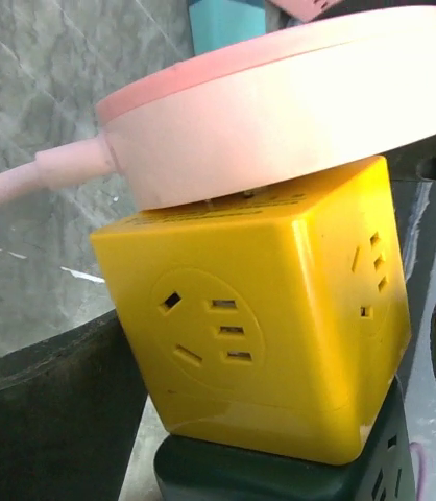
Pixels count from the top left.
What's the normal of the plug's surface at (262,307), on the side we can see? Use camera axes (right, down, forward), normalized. x=-0.53, y=0.38, z=-0.76
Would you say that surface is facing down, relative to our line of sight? Yes
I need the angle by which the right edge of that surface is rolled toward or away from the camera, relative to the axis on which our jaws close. 21 degrees toward
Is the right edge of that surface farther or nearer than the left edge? Nearer
